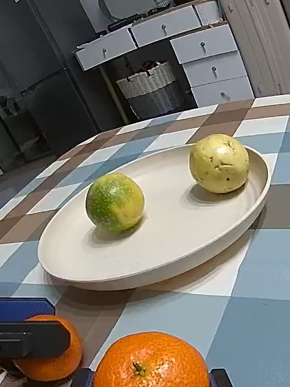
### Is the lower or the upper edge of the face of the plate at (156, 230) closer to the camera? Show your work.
Normal (right, down, forward): x=-0.37, y=-0.83, z=-0.42
Result: Lower

